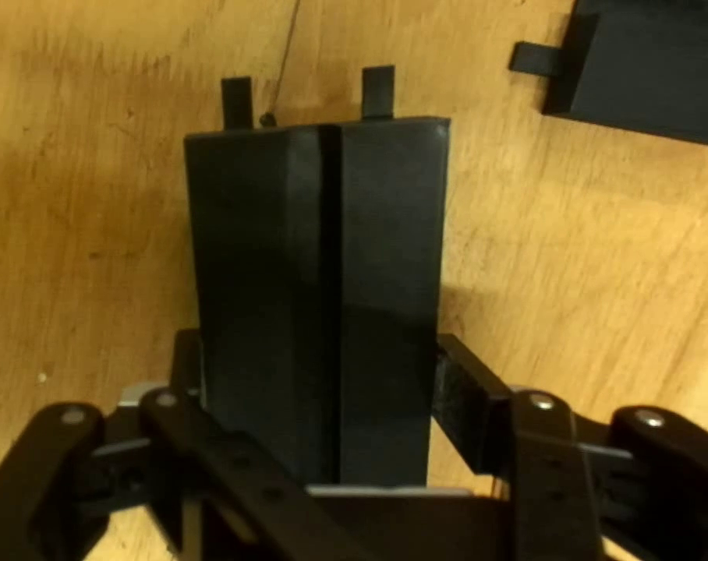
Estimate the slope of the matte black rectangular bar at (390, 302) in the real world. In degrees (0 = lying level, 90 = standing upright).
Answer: 5 degrees.
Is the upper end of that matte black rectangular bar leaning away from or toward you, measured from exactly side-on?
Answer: Toward.
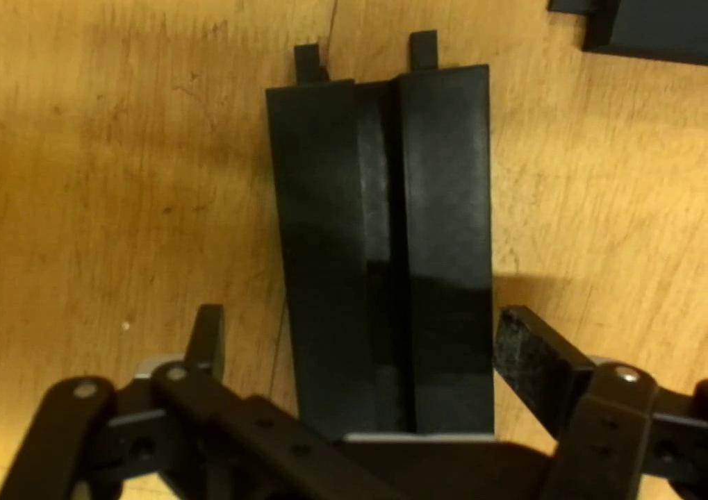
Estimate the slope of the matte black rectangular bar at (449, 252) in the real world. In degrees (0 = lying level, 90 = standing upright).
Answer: 2 degrees.
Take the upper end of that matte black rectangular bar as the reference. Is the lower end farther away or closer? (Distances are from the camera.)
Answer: Farther away.
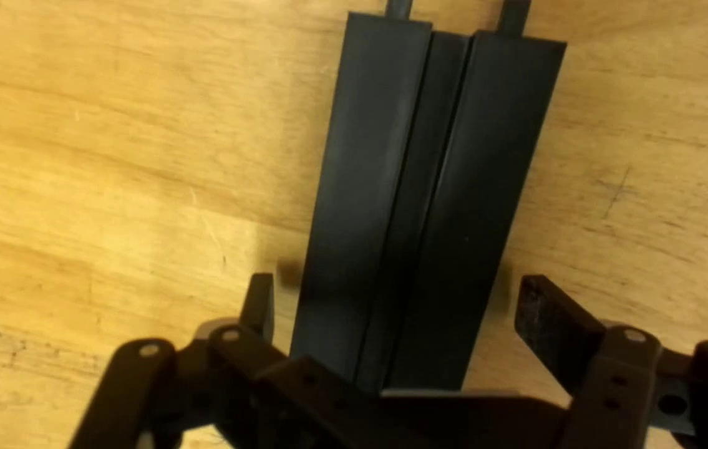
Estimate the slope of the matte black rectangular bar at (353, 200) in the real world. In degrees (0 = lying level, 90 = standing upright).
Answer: 2 degrees.
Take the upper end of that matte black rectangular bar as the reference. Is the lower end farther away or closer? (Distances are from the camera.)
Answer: Farther away.
